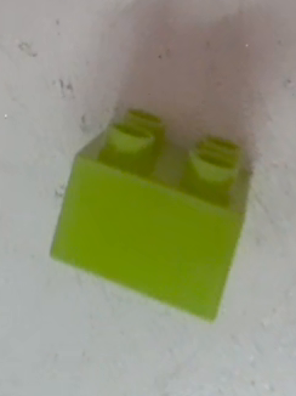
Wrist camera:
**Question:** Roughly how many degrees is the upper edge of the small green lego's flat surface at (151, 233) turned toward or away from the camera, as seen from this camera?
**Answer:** 15 degrees toward

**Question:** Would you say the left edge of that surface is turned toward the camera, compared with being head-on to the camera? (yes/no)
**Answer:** no

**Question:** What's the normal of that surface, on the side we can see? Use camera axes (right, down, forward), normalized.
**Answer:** x=-0.17, y=0.22, z=-0.96

